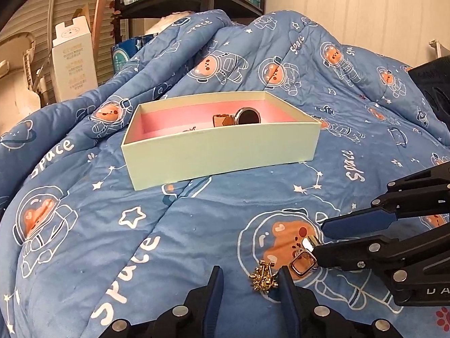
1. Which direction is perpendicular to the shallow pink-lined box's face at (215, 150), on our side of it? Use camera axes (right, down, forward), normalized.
(0.27, 0.51, -0.81)
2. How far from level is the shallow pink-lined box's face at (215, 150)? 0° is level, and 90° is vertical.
88°
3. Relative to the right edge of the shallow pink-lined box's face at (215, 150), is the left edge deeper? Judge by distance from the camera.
No
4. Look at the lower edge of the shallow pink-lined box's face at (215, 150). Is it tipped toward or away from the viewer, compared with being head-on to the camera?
Away
